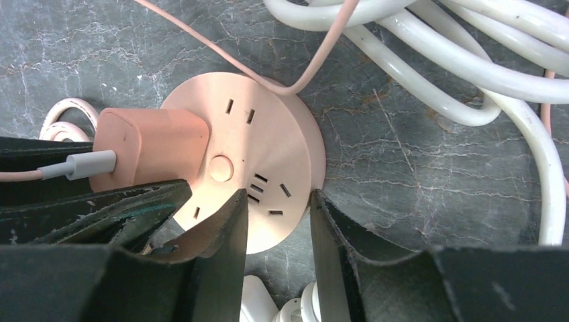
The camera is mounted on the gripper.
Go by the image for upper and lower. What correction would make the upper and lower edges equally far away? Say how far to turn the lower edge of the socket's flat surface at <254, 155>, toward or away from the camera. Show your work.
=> Normal (right, down, forward): x=-0.35, y=0.19, z=-0.92
Result: turn it toward the camera by 11°
